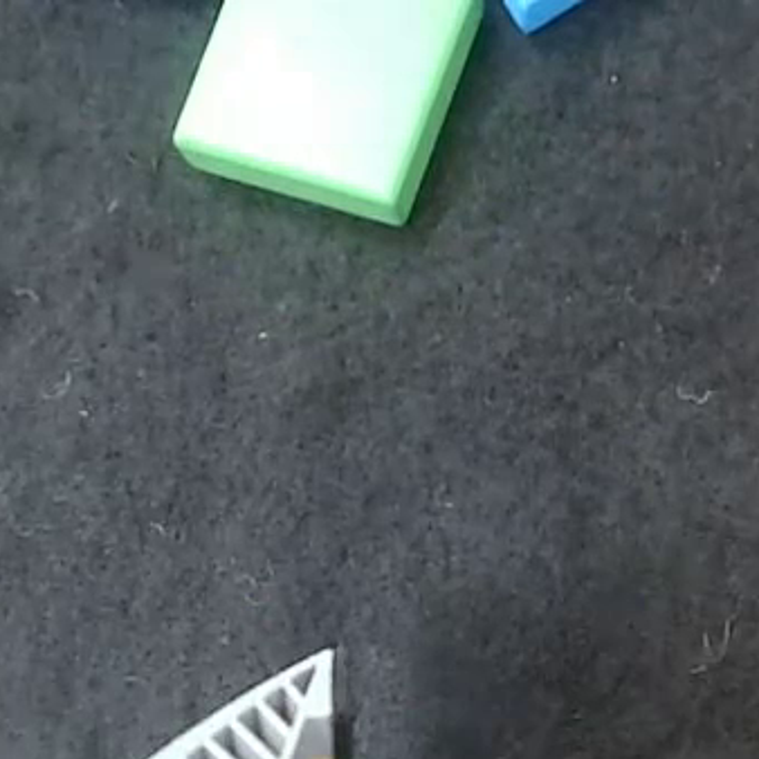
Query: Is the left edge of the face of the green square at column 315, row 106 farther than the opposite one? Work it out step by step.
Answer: Normal (right, down, forward): (-0.22, -0.23, -0.95)
Result: yes
